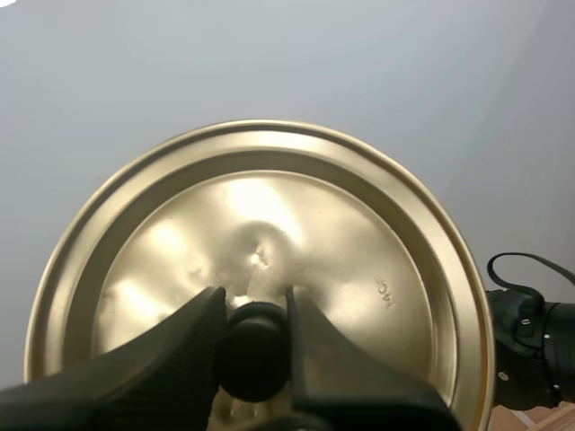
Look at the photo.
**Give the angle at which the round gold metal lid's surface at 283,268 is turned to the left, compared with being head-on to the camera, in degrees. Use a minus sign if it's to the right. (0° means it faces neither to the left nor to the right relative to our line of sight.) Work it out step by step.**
Normal (right, down, forward): x=-0.06, y=-0.15, z=-0.99
Result: 4

